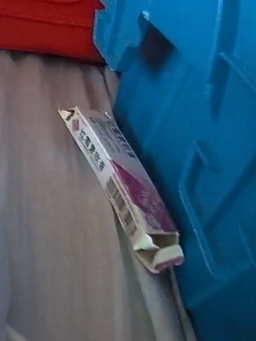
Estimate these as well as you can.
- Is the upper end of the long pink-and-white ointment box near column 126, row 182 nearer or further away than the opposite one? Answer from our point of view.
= Further away
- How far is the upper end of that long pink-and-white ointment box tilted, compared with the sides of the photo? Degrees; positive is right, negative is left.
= -29
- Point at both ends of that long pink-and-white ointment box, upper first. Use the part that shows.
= column 74, row 99 and column 169, row 270
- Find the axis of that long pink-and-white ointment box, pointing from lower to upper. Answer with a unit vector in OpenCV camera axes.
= (-0.44, -0.74, 0.52)
